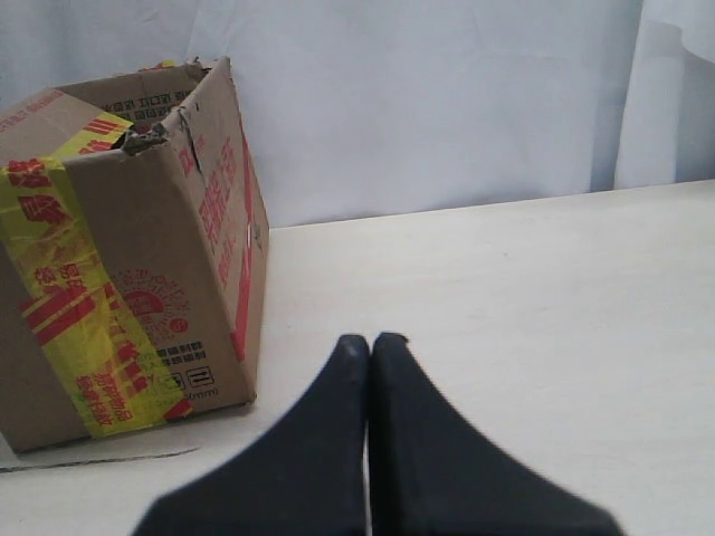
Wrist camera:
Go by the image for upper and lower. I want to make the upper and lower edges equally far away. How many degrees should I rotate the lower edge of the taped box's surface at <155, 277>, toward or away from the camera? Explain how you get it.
Normal (right, down, forward): x=0.21, y=0.50, z=-0.84
Result: Turn it toward the camera by 31°
